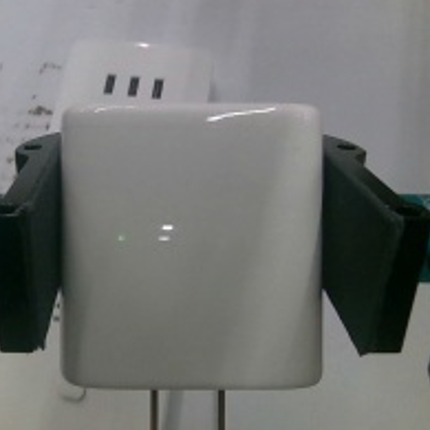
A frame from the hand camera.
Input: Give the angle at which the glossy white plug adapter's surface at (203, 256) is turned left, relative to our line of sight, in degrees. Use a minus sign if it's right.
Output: -6
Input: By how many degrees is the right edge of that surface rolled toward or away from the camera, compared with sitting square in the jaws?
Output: 2° toward
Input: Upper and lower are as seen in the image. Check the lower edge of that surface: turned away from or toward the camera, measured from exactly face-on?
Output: Away
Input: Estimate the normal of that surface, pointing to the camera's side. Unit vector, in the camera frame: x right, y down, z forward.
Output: (0.12, 0.08, -0.99)
